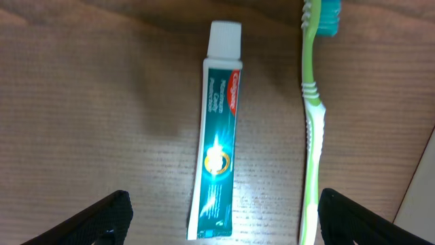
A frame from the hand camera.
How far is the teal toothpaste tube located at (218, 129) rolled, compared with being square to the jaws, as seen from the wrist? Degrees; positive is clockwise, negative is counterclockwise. 4
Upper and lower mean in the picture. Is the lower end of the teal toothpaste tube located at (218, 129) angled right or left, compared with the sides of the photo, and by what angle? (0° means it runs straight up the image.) 5 degrees left
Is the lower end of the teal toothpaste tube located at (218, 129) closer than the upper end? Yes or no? no
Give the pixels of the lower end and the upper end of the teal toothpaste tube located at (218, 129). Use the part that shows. (209, 241) and (227, 21)
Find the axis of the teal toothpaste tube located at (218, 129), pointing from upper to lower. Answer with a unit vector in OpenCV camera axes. [-0.07, 0.94, 0.33]
